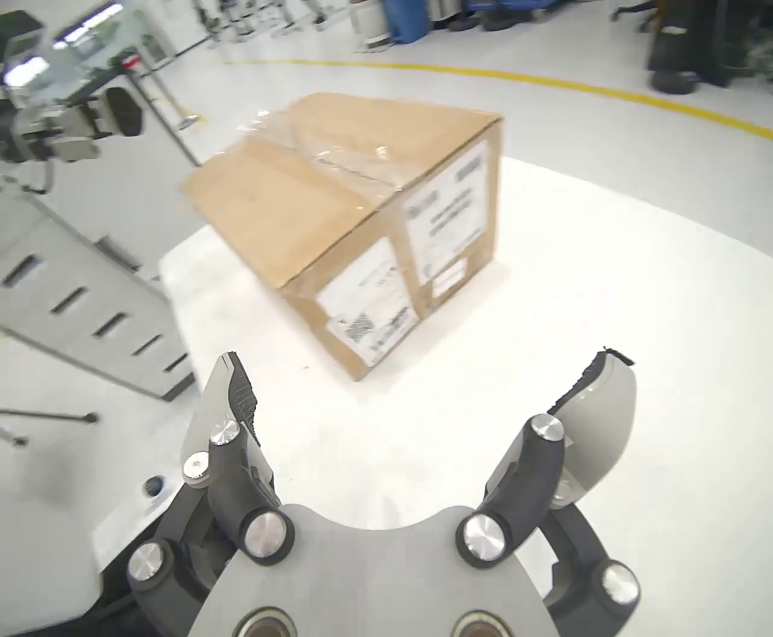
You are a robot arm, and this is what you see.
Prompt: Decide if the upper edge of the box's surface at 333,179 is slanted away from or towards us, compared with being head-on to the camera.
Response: away

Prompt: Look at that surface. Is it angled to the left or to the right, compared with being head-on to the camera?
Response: left

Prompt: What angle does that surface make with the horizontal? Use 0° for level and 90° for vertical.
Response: 1 deg

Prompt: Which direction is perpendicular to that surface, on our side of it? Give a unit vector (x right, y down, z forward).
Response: (-0.28, -0.52, -0.81)

